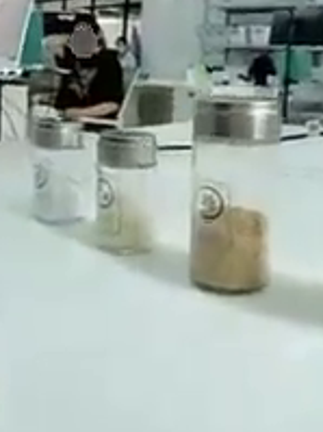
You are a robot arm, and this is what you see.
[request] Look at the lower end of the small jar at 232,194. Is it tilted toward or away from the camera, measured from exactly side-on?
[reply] Away from the camera.
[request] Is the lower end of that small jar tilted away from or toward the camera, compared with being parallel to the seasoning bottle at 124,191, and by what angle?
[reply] 3° away from the camera.
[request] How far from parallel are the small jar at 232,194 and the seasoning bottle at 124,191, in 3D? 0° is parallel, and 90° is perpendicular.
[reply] 4°.
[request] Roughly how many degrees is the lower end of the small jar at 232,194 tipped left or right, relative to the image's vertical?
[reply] 3° left.
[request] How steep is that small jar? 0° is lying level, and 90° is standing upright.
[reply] 89°.
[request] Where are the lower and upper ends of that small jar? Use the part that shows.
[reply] 227,292 and 237,96
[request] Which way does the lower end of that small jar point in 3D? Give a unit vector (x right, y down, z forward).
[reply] [-0.02, 0.94, 0.34]
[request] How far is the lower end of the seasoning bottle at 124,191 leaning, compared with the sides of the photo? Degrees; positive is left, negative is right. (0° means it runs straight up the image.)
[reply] 3
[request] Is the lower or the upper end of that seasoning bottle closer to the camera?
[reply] The upper end.
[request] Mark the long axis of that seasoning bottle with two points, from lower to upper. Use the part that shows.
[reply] 121,252 and 128,130
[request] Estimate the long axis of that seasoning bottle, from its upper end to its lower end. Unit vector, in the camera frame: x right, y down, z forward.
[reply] [-0.07, 0.95, 0.30]
